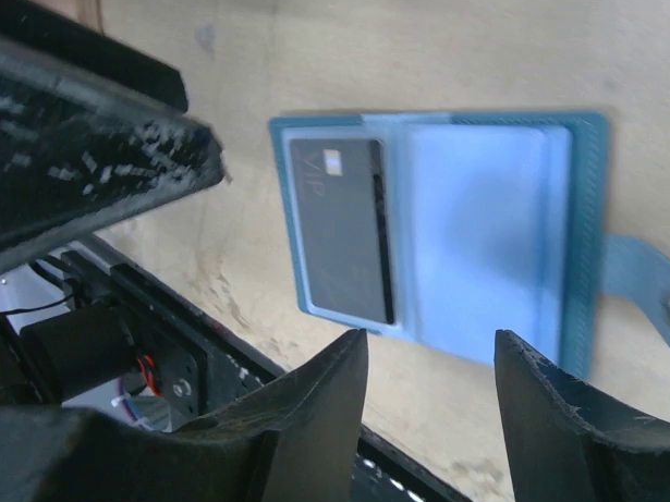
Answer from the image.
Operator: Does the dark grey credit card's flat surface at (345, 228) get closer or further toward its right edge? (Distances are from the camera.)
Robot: closer
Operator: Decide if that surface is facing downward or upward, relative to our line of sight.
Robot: down
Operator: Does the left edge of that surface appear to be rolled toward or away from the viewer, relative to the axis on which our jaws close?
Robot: away
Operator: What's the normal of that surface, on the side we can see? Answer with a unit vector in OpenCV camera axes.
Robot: x=-0.68, y=0.29, z=-0.67
